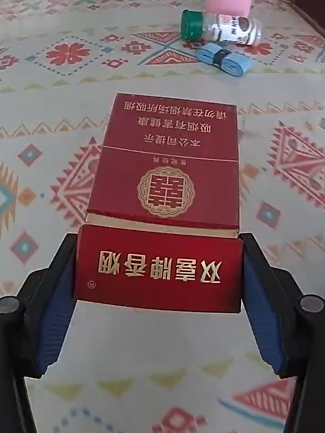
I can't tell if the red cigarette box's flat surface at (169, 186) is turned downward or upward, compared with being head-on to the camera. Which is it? upward
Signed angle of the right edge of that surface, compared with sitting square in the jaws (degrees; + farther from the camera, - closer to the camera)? 1
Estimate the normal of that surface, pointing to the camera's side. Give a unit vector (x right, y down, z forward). x=0.05, y=-0.43, z=-0.90
